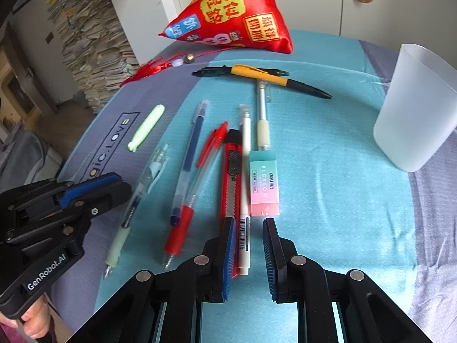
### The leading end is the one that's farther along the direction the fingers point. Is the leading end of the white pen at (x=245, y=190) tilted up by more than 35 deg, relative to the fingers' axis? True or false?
true

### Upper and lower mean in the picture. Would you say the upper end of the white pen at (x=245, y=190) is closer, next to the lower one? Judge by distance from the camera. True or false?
false

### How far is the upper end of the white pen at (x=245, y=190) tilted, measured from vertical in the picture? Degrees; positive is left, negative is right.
-1

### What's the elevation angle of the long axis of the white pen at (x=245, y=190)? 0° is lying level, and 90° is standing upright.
2 deg

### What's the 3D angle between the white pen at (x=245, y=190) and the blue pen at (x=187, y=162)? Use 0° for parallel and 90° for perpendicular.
2 deg

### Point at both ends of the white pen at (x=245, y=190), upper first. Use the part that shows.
(x=246, y=105) and (x=243, y=275)

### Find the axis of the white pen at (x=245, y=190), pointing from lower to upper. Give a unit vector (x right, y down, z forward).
[0.06, -0.84, 0.54]

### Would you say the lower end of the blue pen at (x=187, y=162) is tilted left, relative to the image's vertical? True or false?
true

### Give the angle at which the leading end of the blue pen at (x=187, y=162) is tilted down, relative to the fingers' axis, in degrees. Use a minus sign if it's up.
-41

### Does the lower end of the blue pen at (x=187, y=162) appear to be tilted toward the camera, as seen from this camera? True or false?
true

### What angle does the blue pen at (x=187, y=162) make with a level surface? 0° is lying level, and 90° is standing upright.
4 deg

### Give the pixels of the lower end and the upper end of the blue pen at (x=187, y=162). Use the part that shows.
(x=174, y=226) and (x=205, y=99)

